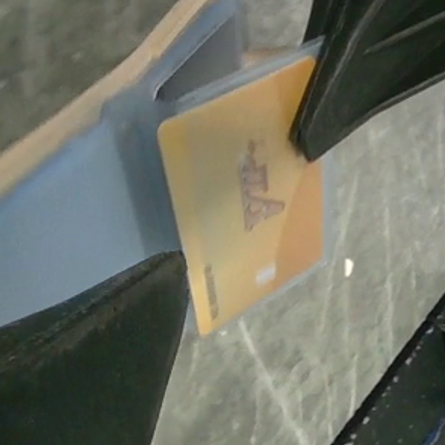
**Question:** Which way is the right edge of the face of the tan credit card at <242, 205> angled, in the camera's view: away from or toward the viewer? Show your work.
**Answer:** Normal (right, down, forward): [0.58, 0.46, -0.68]
Result: Away

